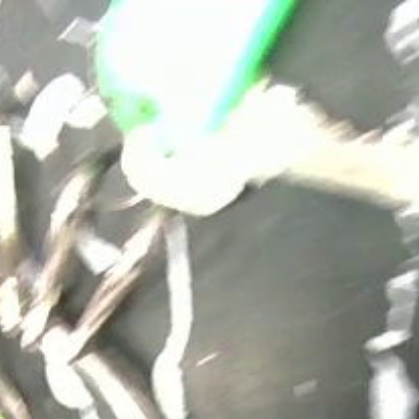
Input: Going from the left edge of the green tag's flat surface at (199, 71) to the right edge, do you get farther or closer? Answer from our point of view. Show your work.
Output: Normal (right, down, forward): [-0.53, 0.28, -0.80]
Result: Closer.
